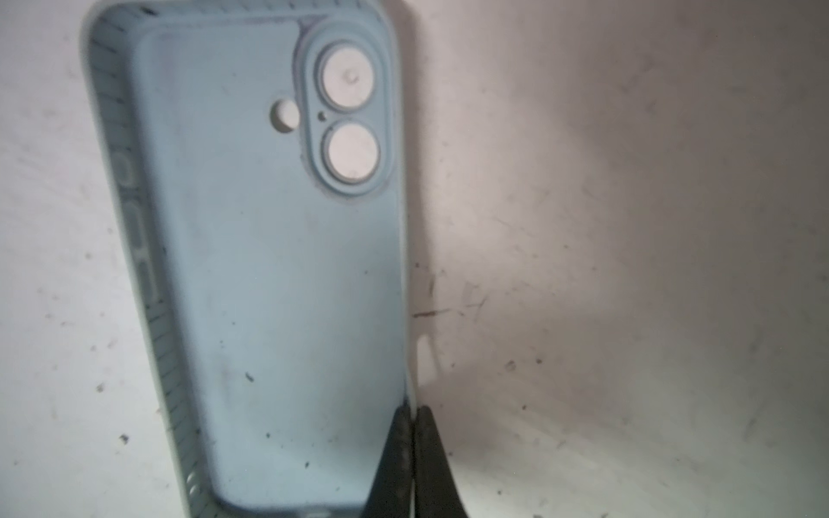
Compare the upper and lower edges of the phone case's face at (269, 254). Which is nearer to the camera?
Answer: upper
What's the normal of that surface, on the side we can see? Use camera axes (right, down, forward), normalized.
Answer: (0.01, 0.21, -0.98)
